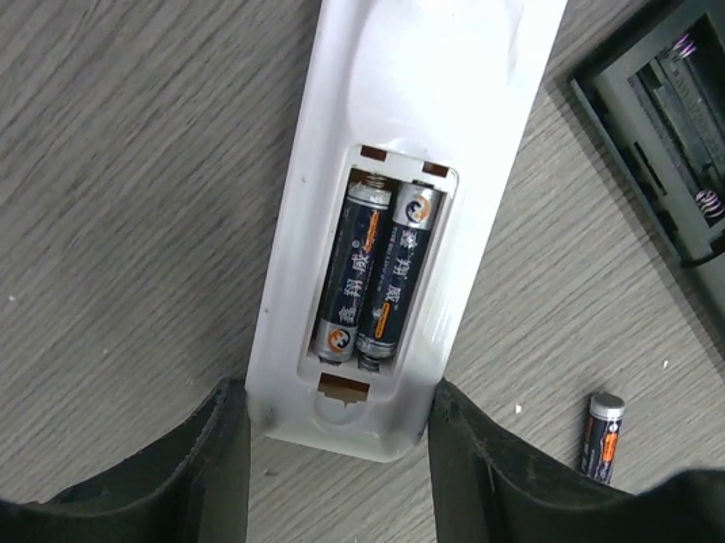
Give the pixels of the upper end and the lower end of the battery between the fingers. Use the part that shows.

<373, 174> and <328, 361>

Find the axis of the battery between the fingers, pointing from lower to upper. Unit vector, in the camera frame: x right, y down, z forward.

(0.23, -0.95, -0.21)

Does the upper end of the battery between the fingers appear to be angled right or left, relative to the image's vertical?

right

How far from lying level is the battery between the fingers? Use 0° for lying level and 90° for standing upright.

1 degree

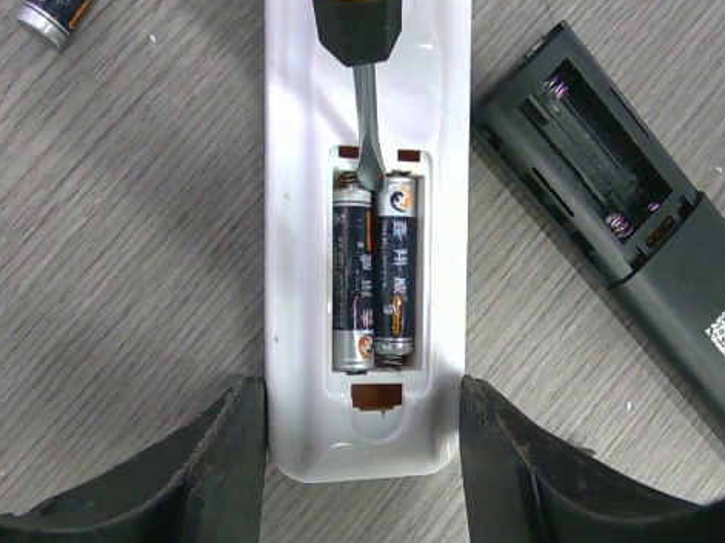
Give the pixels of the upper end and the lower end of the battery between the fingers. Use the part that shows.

<350, 174> and <355, 372>

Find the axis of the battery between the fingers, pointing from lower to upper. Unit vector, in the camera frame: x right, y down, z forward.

(-0.02, -1.00, -0.04)

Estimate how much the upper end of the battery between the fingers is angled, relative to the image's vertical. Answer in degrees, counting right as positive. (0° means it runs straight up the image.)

-1

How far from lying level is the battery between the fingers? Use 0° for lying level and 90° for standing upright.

2 degrees

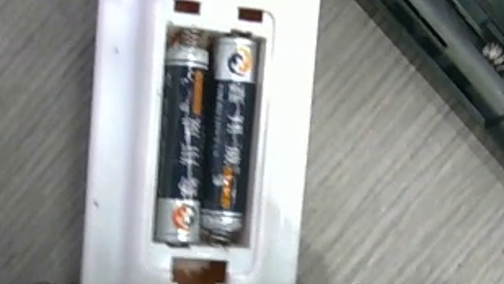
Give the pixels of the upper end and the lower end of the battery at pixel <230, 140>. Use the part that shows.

<241, 35> and <219, 242>

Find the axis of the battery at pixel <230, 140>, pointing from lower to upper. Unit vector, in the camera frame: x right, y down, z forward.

(0.11, -0.99, -0.01)

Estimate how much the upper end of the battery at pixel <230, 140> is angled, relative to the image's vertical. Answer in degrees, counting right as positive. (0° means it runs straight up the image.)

6

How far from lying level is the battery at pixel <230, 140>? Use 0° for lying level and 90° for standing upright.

3 degrees

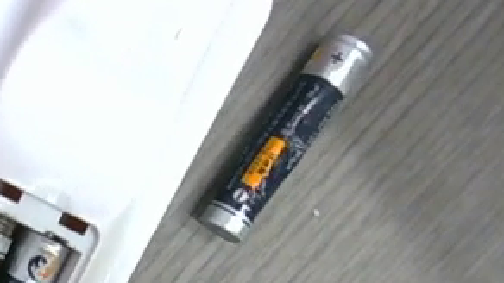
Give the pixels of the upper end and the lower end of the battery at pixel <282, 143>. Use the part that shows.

<358, 39> and <217, 233>

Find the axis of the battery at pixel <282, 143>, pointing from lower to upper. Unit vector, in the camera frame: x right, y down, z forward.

(0.53, -0.80, 0.28)

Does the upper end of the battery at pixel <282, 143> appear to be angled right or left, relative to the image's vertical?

right

